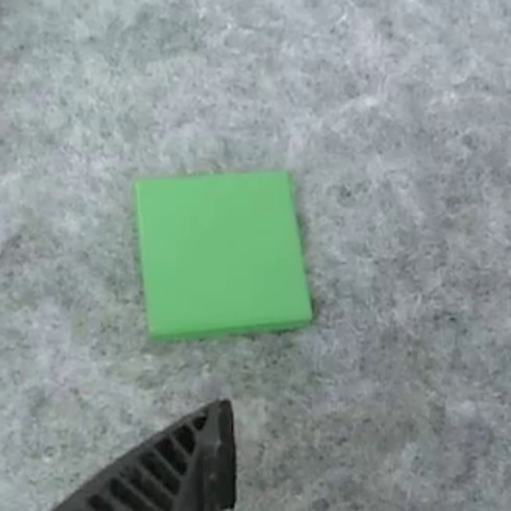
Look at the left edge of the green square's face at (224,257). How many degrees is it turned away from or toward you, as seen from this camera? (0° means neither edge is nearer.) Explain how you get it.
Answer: Normal (right, down, forward): [0.12, -0.33, -0.94]
Result: 5° toward
